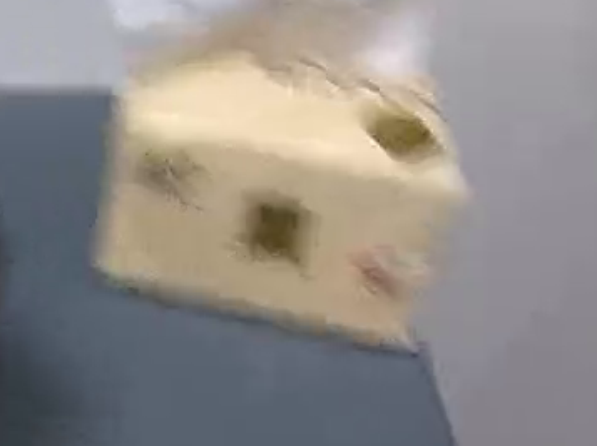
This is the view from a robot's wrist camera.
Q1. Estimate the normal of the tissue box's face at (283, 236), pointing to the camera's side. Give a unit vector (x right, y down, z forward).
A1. (-0.01, 0.54, -0.84)

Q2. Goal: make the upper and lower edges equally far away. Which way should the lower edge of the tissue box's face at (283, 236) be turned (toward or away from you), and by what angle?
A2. turn it 34° toward me

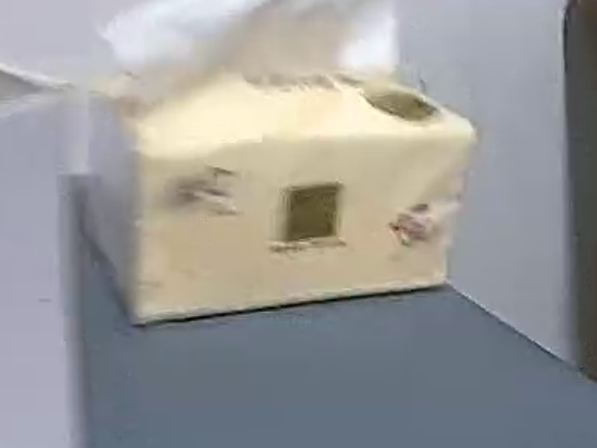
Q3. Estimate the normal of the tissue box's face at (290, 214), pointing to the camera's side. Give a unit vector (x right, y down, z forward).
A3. (0.37, 0.40, -0.84)

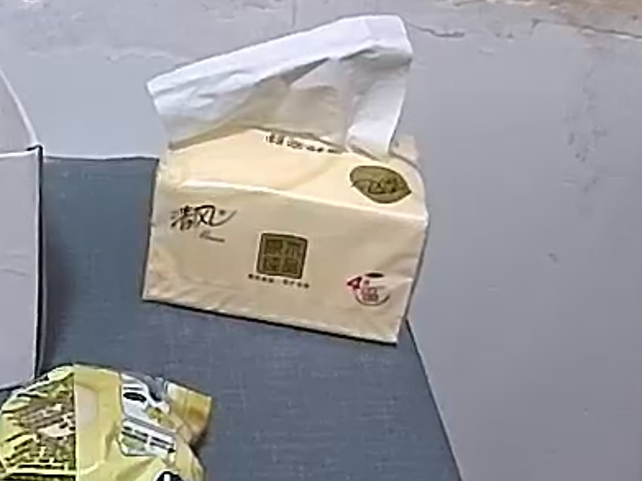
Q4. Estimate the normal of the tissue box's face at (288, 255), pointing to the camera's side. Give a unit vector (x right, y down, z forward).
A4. (-0.03, 0.51, -0.86)

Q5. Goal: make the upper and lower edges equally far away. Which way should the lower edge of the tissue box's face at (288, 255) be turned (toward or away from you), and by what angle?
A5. turn it 32° toward me

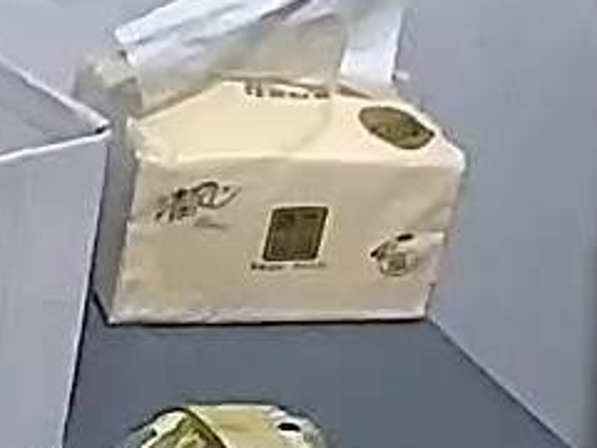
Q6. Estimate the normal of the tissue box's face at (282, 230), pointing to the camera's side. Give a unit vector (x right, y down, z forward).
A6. (0.34, 0.49, -0.80)

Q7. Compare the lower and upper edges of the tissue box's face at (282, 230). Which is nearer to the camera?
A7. upper

